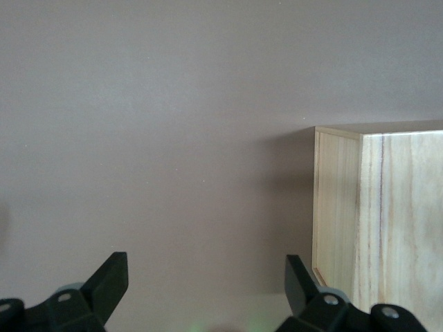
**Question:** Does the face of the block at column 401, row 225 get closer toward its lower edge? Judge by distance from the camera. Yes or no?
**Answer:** No

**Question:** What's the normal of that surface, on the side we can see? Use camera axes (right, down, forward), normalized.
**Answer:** (-0.04, 0.20, -0.98)

